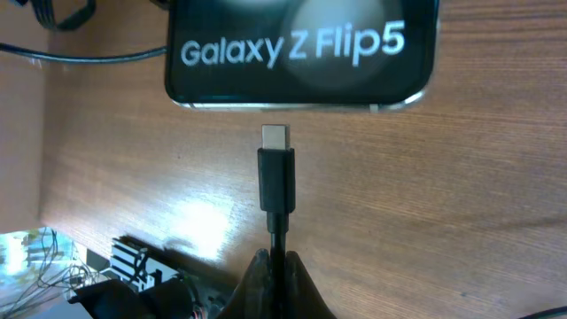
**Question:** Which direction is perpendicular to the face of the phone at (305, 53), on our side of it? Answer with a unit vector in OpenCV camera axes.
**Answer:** x=-0.37, y=-0.02, z=-0.93

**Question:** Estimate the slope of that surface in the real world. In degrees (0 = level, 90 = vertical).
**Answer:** 7 degrees.

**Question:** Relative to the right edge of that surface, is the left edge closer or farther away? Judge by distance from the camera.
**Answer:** Farther away.

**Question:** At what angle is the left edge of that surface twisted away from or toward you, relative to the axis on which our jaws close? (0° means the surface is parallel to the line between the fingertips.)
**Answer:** 22 degrees away.

